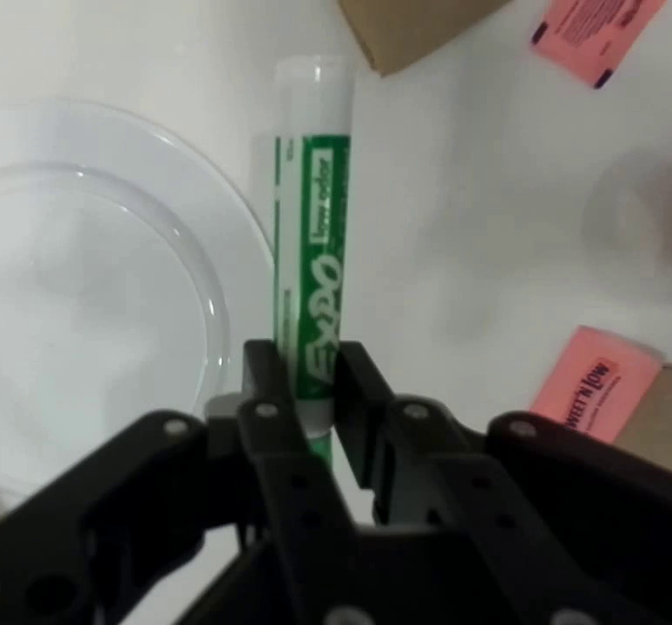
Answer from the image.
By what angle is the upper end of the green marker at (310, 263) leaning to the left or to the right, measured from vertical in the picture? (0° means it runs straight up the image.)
to the right by 1 degree
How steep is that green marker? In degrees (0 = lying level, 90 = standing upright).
1 degree
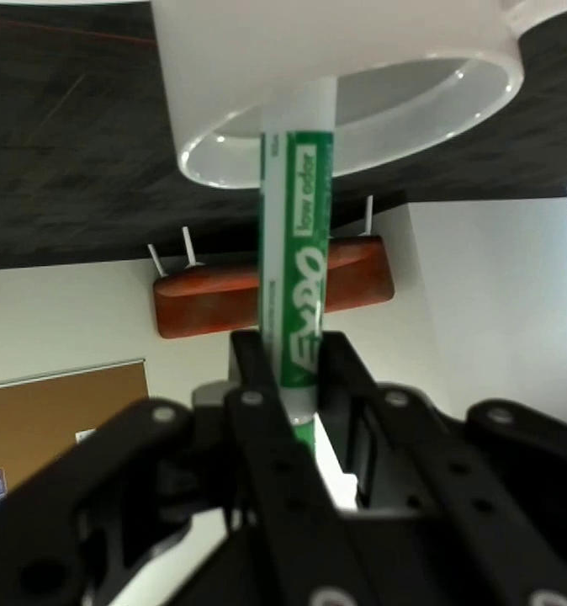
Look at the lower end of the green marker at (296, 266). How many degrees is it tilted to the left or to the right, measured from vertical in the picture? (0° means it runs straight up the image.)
to the left by 1 degree
